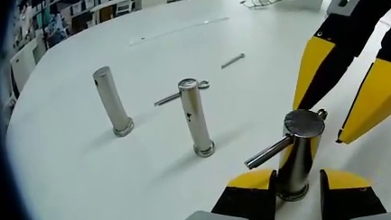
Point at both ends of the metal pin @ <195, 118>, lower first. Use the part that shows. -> <207, 156> and <186, 79>
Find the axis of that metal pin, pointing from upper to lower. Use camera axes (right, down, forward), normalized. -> (0.19, 0.76, 0.62)
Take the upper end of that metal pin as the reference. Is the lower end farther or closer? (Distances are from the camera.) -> farther
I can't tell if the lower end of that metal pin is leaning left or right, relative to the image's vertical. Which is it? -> right
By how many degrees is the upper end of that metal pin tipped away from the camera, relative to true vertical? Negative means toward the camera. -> 0
